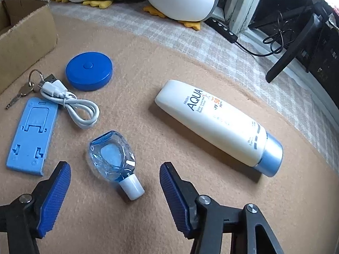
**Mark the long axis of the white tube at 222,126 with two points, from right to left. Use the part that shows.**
278,169 and 160,89

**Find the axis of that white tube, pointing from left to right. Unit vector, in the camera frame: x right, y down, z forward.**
(0.85, 0.53, -0.07)

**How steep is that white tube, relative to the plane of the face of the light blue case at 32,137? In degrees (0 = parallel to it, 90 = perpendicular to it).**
2 degrees

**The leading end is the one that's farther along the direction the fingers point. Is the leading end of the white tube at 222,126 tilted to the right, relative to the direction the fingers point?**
no

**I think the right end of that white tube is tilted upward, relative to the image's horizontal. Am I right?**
no

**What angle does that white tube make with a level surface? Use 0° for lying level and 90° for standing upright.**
3 degrees

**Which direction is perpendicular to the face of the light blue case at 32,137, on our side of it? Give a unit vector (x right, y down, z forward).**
(0.27, -0.49, -0.83)

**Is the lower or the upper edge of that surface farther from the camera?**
upper

